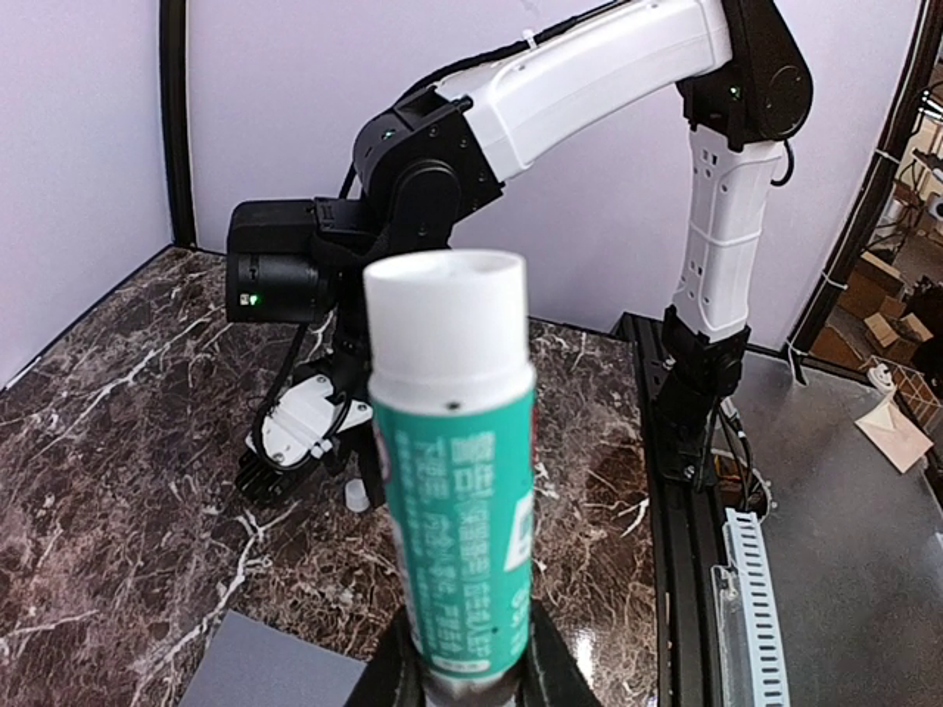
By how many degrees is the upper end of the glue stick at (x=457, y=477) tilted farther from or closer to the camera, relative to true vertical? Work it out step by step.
Ends: upper (x=436, y=251); lower (x=481, y=703)
Axis, lower to upper (right, down, forward): x=-0.07, y=-0.94, z=-0.33
Up: x=0.15, y=-0.78, z=-0.61
Result: Farther by 16 degrees.
